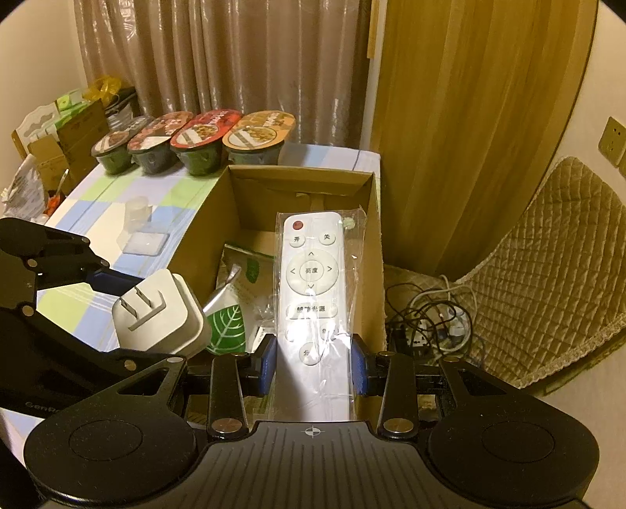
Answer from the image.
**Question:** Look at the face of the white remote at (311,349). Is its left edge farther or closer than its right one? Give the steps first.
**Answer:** Normal (right, down, forward): [-0.15, -0.46, -0.87]
Result: farther

